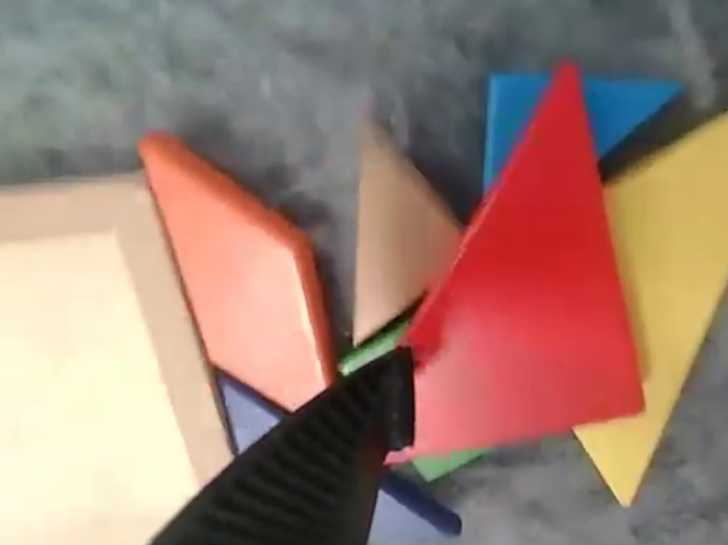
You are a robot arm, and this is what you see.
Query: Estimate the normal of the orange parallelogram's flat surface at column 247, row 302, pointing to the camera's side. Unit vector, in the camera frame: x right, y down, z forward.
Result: (-0.23, 0.44, -0.87)
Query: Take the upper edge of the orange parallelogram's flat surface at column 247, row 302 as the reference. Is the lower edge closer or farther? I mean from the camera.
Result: farther
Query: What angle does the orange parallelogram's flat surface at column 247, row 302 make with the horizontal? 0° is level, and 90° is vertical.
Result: 3 deg
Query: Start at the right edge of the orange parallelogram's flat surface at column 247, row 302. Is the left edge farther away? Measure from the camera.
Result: yes
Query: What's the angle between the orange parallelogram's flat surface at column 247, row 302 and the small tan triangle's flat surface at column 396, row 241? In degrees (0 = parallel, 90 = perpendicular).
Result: 8 deg
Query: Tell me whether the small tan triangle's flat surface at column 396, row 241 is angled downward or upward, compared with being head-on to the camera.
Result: down
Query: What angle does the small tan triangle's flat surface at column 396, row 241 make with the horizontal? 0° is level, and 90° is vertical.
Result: 8 deg
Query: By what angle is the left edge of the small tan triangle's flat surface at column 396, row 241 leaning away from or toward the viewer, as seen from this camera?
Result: away by 18 deg
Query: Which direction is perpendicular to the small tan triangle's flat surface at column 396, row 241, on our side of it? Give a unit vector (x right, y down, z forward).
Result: (-0.34, 0.35, -0.87)
